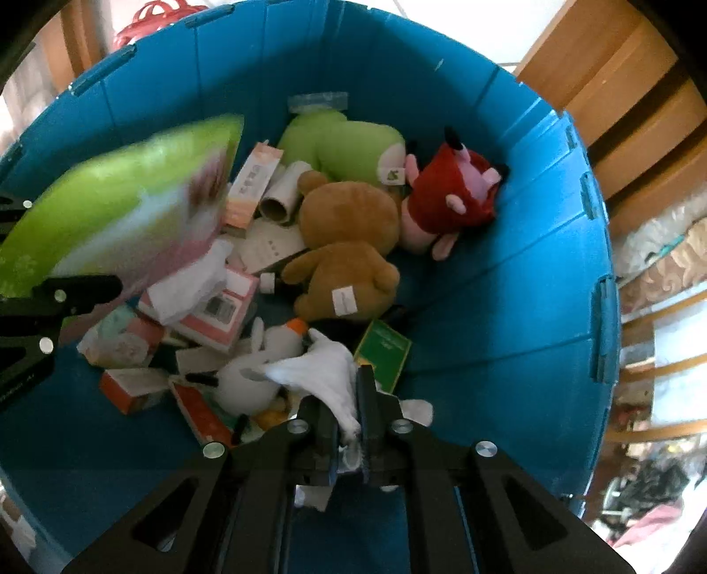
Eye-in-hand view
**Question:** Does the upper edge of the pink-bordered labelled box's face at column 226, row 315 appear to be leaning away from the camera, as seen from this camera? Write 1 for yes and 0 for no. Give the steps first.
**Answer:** Normal (right, down, forward): (0.24, -0.29, -0.92)
Result: 1

